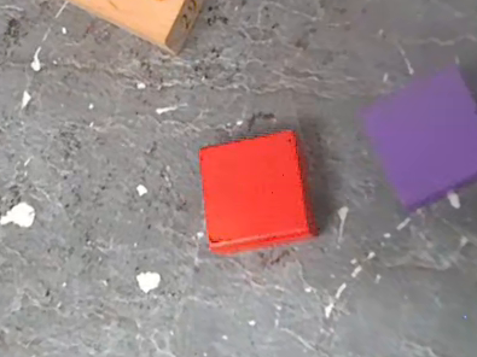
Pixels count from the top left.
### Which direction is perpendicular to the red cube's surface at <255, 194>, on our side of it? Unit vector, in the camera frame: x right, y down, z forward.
[-0.27, -0.14, -0.95]

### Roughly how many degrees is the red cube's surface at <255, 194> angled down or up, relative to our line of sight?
Up by 8°.

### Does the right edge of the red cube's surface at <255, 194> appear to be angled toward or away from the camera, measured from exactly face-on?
Toward.

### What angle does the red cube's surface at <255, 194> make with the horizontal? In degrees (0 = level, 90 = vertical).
1°.

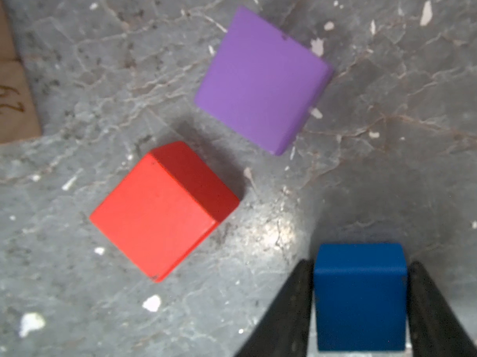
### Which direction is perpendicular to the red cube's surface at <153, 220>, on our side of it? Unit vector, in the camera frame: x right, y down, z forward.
[-0.43, 0.34, -0.84]

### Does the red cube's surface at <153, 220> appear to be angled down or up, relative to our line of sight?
Down.

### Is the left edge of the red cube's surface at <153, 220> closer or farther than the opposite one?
Farther.

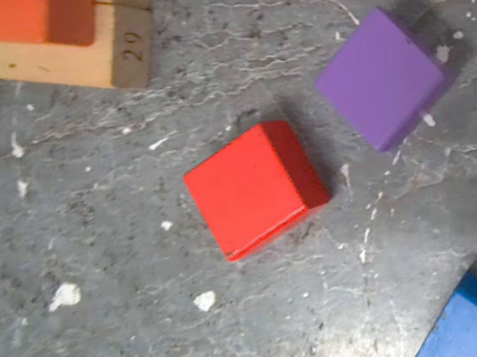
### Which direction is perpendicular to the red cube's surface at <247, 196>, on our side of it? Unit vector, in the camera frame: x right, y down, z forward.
[-0.58, 0.13, -0.80]

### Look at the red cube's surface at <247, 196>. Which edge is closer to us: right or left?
Right.

